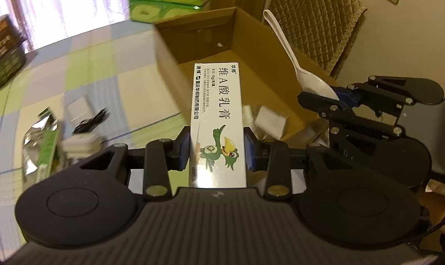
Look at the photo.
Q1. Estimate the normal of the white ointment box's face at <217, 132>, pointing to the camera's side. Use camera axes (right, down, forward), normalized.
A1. (-0.02, -0.35, -0.94)

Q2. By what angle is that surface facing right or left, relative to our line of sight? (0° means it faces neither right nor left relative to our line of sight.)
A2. left by 3°

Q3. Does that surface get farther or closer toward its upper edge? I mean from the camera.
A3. farther

